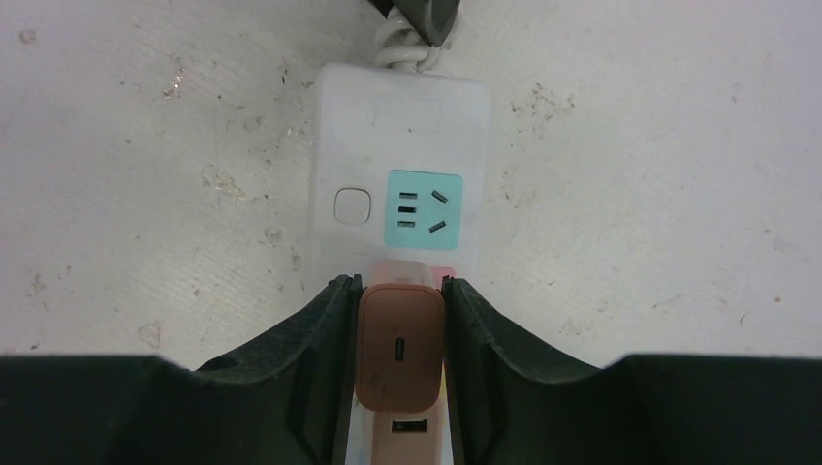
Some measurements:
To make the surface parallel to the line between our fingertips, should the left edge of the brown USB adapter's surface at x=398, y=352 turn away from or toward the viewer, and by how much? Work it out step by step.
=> Normal (right, down, forward): (0.11, 0.09, -0.99)
Line between the fingertips: (1.00, 0.00, 0.01)
Result: Turn it 5° away from the viewer.
